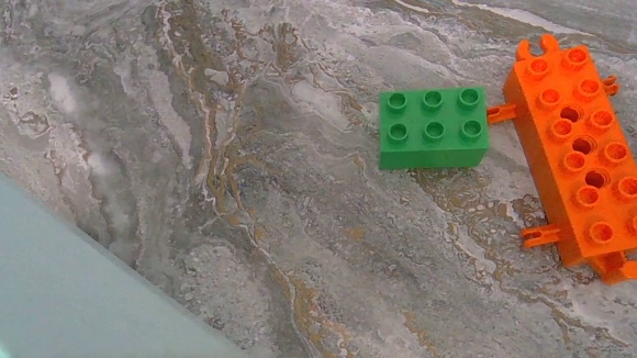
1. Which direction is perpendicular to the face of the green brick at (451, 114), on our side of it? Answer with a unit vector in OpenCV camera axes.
[-0.09, -0.39, -0.92]
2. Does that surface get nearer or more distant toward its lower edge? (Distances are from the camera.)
nearer
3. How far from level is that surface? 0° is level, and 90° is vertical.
2 deg
